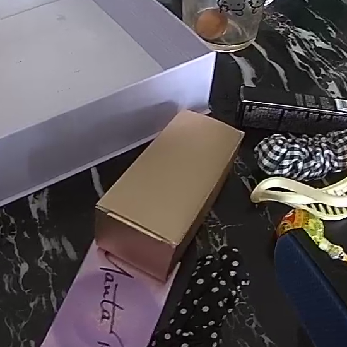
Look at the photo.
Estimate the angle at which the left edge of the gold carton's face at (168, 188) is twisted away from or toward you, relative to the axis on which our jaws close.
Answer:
Toward me by 3 degrees
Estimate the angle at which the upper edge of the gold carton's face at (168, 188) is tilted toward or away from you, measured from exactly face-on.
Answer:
Away from me by 43 degrees
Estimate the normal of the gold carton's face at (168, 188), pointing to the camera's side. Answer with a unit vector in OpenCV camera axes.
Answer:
[0.16, -0.71, -0.69]
